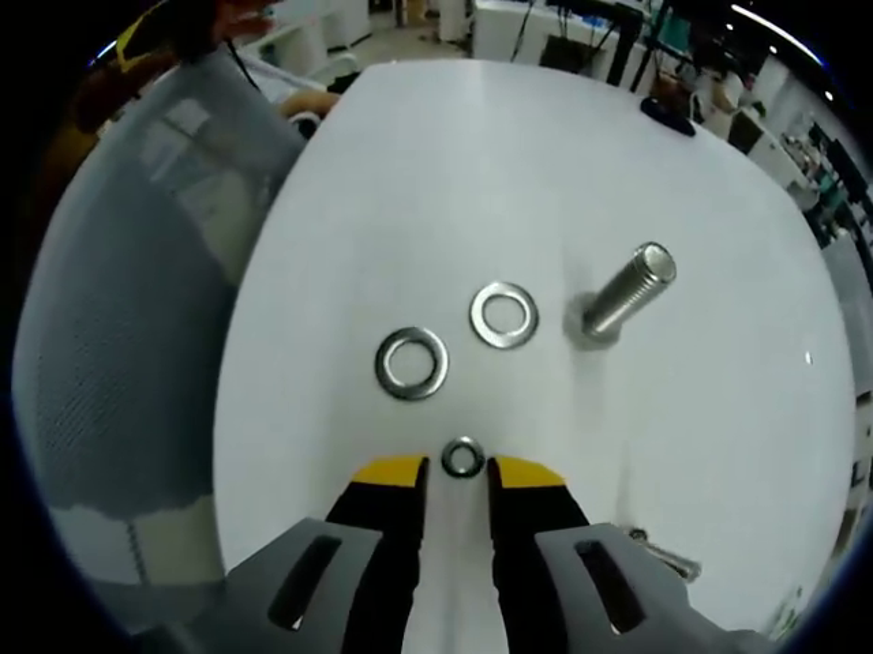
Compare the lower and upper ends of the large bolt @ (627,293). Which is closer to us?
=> Upper
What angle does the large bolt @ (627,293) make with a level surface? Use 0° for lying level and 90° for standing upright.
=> 87 degrees
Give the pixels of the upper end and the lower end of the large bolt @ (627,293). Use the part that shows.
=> (667,251) and (585,334)
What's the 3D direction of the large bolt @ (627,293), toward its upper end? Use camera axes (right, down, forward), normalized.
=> [-0.02, -0.40, -0.92]
